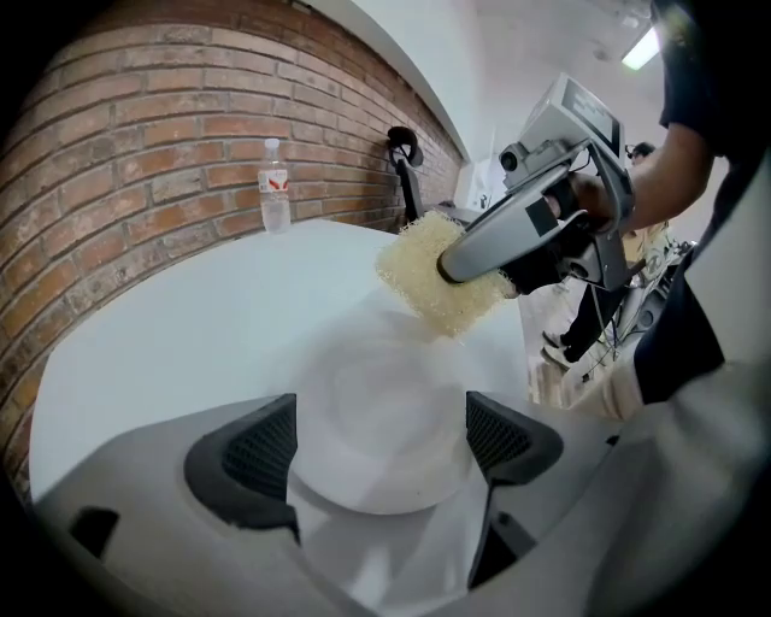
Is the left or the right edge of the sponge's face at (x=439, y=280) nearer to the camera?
The left edge
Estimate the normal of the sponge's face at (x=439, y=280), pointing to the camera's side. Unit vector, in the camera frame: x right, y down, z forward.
(0.10, 0.01, -1.00)
